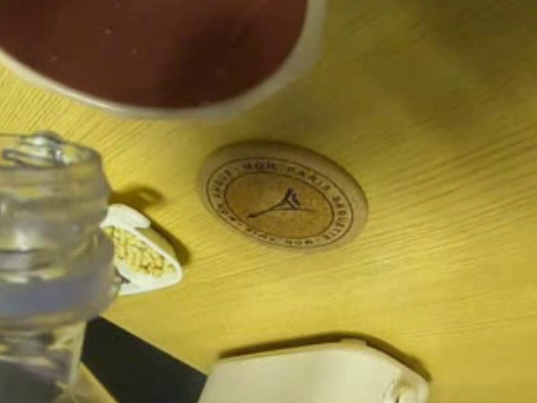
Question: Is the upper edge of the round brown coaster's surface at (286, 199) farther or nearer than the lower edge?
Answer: nearer

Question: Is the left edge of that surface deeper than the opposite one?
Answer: yes

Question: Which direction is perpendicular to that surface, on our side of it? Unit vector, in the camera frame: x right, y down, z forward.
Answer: x=-0.26, y=0.76, z=-0.59

